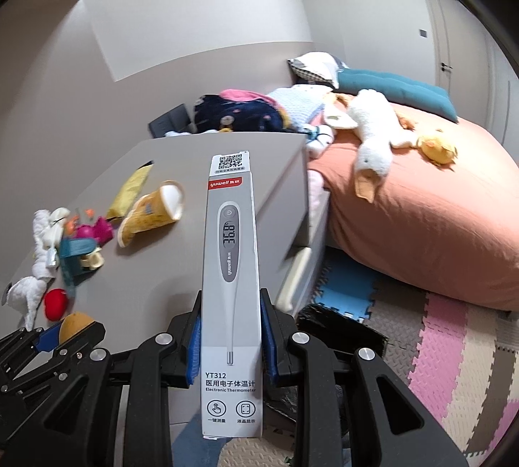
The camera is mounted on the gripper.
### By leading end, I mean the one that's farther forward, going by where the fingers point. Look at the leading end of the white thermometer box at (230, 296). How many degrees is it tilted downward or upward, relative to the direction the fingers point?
48 deg upward

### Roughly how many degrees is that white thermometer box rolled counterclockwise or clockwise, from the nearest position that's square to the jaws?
1 deg counterclockwise

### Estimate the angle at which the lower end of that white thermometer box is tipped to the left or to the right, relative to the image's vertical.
0 deg

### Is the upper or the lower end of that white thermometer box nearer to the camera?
The lower end

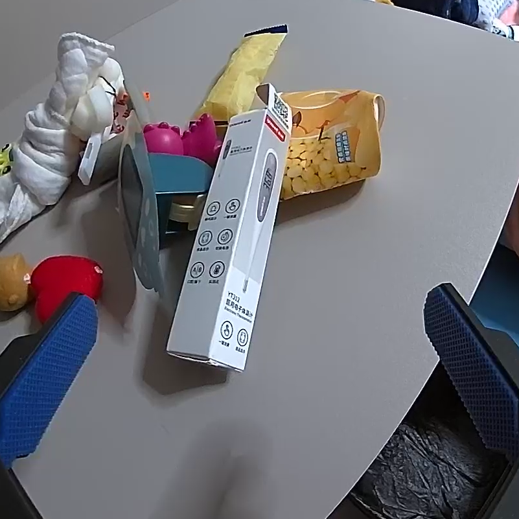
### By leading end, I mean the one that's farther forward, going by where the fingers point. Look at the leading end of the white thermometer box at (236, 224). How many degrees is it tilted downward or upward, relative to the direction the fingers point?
42 deg upward

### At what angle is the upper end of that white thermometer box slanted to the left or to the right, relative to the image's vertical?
13 deg to the right

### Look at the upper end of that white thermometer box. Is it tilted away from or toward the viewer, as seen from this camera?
Away from the viewer

